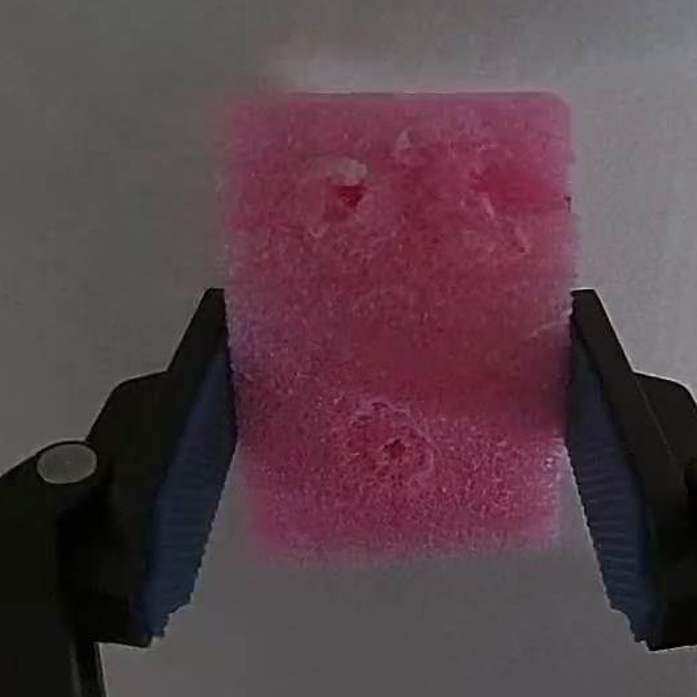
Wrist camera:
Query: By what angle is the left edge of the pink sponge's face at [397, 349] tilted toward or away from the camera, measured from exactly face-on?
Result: 3 degrees toward
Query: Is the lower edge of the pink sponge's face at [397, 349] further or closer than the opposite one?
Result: further
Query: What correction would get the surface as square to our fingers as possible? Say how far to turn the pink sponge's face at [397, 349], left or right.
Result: turn it 2 degrees left
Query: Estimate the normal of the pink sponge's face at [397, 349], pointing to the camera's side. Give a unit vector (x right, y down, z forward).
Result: [-0.01, 0.35, -0.93]
